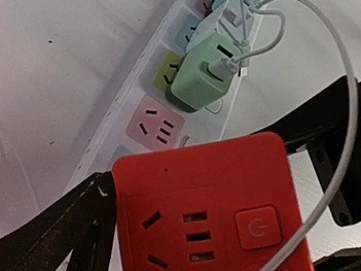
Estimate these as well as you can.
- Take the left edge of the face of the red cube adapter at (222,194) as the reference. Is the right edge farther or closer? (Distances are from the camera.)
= closer
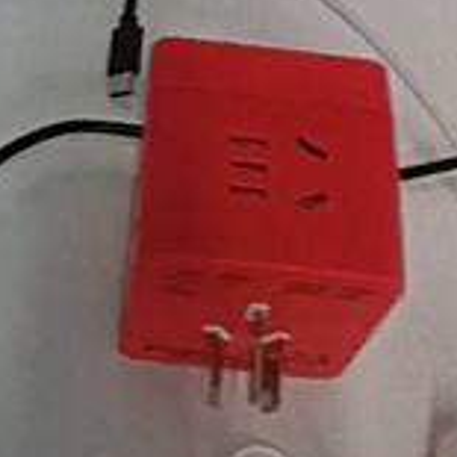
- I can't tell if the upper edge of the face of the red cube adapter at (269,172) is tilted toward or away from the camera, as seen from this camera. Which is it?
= away
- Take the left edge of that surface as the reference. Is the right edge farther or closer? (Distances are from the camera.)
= farther
